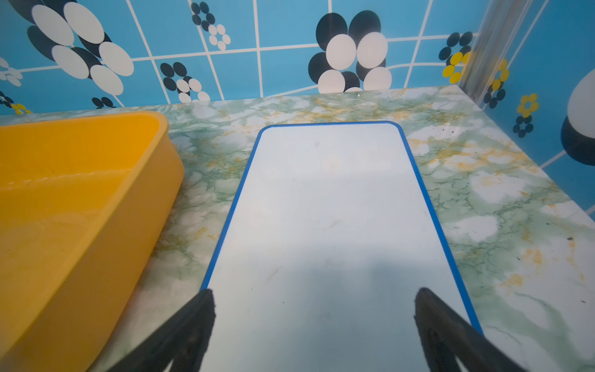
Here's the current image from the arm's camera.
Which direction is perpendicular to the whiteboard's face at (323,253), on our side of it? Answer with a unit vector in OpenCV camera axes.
x=-0.10, y=-0.68, z=-0.73
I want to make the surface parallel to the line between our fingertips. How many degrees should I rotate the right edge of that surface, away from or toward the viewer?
Turn it 4° away from the viewer
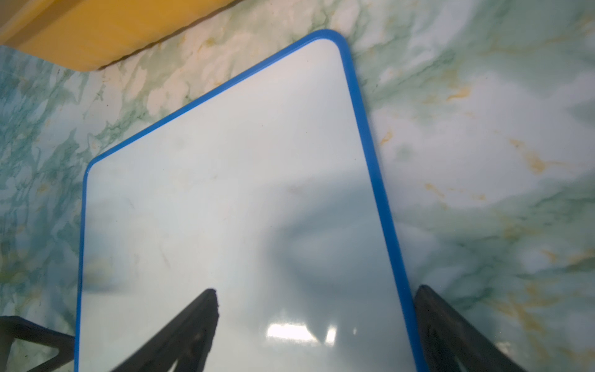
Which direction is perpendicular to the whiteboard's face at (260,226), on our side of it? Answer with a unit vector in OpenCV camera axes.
x=-0.41, y=-0.12, z=-0.91
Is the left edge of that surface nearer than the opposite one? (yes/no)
No
